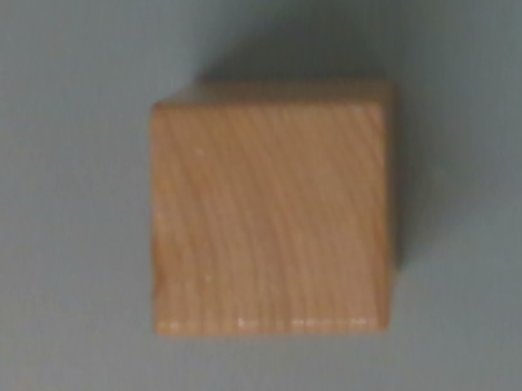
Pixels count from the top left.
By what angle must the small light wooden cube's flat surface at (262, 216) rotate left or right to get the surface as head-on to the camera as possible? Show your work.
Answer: Normal (right, down, forward): (-0.14, 0.17, -0.98)
Result: Turn it right by 8 degrees.
